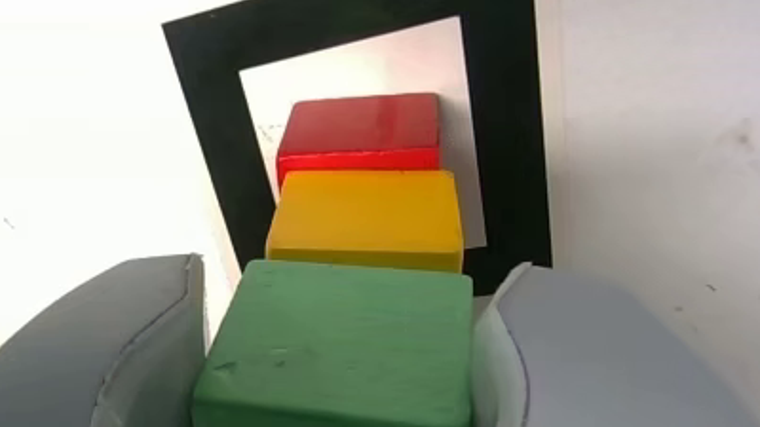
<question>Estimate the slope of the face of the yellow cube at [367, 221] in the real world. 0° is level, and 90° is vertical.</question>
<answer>88 deg</answer>
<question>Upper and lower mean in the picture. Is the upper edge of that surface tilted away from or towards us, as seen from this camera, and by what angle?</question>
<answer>61 deg away</answer>
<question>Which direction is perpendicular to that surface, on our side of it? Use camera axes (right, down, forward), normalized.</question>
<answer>x=-0.02, y=-0.88, z=-0.48</answer>
